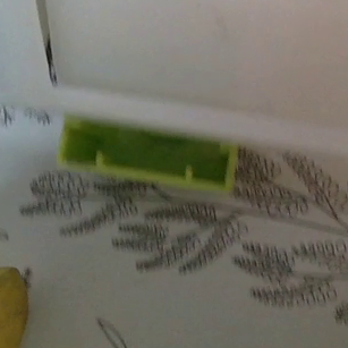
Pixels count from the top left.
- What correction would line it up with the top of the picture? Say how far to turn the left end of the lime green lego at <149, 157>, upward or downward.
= Turn it 10 degrees down
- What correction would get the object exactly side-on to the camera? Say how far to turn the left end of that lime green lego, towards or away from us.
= Turn it 10 degrees towards us
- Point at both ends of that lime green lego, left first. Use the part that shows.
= <60, 141> and <235, 171>
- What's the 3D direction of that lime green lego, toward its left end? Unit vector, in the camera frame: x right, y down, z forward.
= x=-0.98, y=-0.17, z=0.10
